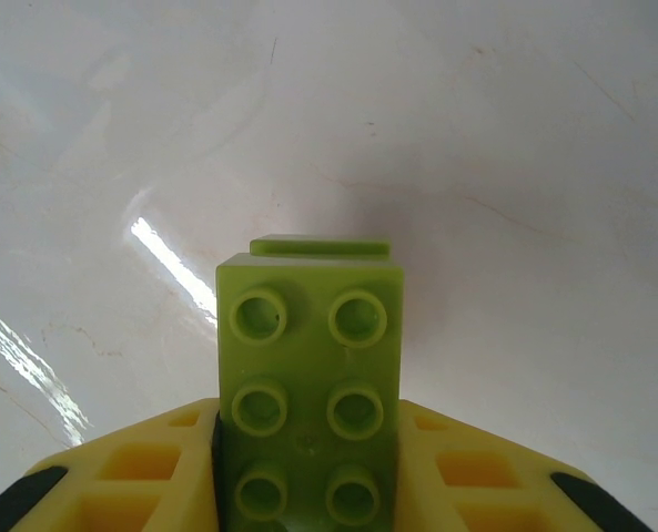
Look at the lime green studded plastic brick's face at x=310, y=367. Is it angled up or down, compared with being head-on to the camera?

Down.

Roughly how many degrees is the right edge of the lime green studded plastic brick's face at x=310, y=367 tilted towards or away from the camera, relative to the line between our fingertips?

3 degrees towards.

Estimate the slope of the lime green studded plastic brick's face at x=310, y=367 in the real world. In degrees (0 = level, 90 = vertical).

8 degrees.

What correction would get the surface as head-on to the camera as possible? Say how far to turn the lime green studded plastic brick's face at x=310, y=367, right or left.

Turn it 2 degrees right.

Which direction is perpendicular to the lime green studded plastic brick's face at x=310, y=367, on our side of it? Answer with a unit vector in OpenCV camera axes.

(0.01, 0.12, -0.99)

